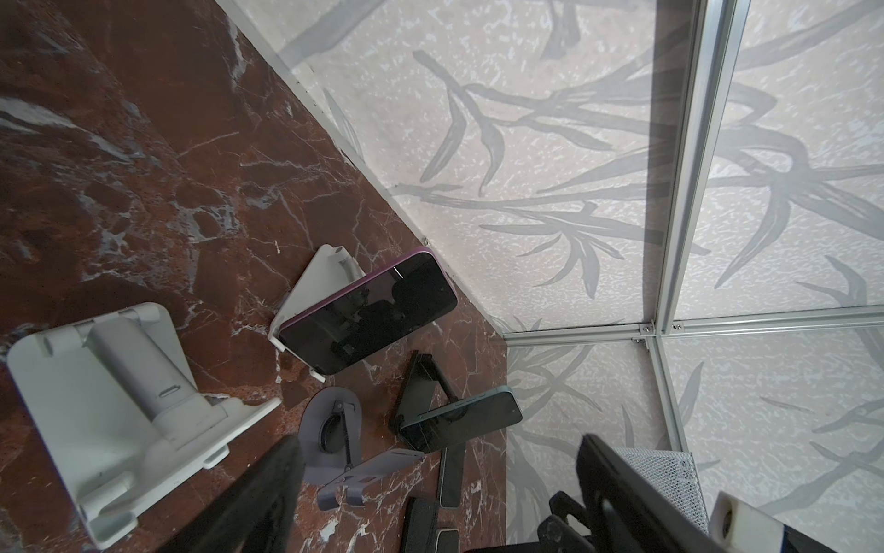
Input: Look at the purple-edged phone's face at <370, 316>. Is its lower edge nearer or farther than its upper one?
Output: farther
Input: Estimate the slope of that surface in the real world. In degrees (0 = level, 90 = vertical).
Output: 63°
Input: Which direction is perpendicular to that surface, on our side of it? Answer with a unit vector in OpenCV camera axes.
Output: [0.23, 0.59, -0.77]
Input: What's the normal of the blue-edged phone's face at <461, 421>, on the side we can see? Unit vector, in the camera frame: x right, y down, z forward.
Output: [0.09, 0.57, -0.82]
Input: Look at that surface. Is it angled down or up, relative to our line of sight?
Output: down
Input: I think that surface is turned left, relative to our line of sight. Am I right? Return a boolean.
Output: false
